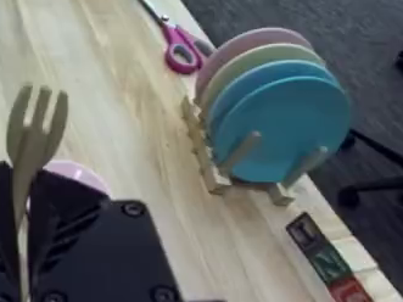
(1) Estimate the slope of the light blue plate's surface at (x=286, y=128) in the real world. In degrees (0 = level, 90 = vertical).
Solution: 77 degrees
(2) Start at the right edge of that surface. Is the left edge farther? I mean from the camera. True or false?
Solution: false
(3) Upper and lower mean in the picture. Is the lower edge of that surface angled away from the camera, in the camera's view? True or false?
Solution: true
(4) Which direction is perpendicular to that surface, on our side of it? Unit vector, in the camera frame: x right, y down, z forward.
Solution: (0.25, 0.57, -0.78)
